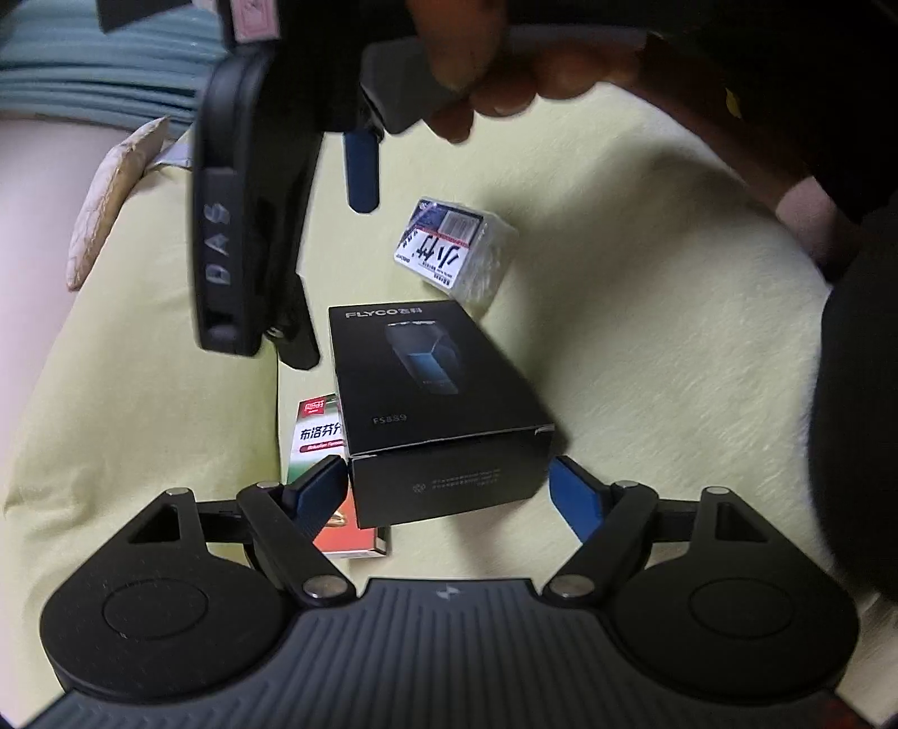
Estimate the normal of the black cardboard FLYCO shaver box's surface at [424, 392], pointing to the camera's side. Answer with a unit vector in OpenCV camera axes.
(0.07, -0.84, -0.53)
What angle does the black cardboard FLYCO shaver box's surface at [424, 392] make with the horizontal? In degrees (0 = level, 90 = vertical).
65 degrees
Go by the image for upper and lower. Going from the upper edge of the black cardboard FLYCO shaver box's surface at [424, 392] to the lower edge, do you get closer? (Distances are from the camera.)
yep
